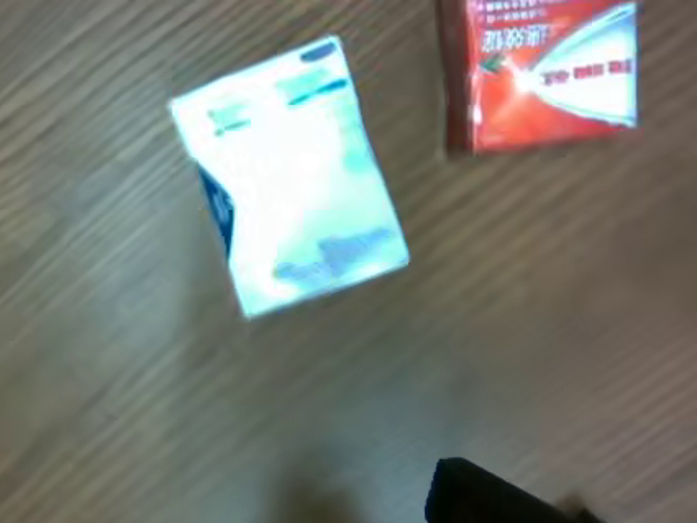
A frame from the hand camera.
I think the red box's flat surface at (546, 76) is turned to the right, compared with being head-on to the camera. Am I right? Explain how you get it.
Normal (right, down, forward): x=0.22, y=0.09, z=-0.97
Result: Yes.
